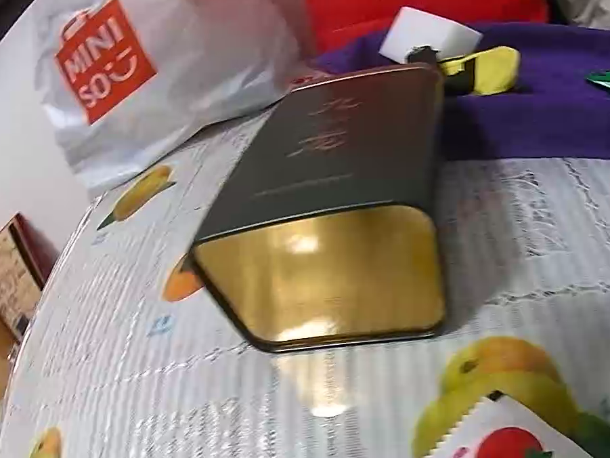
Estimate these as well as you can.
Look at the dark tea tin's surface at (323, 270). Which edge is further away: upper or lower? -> lower
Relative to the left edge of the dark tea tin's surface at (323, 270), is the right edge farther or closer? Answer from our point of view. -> closer
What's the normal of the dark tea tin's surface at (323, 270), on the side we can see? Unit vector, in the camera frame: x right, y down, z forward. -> [-0.19, 0.66, -0.73]
